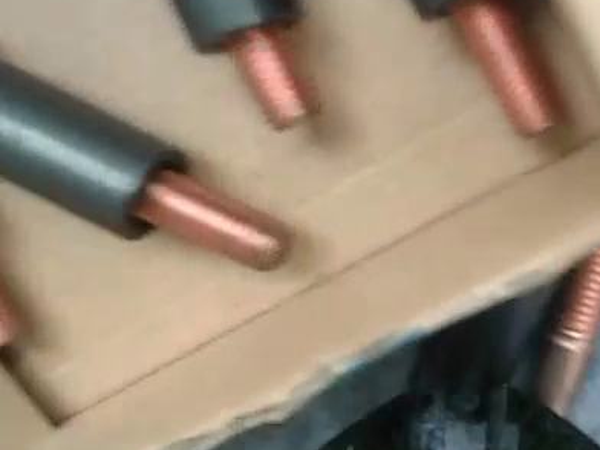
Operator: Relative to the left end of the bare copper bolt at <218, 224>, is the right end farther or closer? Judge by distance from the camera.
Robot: Closer.
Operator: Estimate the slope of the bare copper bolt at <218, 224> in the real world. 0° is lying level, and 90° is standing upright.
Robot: 4 deg.
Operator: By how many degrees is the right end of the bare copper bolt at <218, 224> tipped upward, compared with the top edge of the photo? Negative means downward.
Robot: -24
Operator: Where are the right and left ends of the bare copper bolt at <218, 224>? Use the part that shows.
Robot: <286, 254> and <144, 190>
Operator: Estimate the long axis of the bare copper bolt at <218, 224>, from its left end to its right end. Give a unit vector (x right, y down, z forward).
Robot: (0.90, 0.43, -0.08)
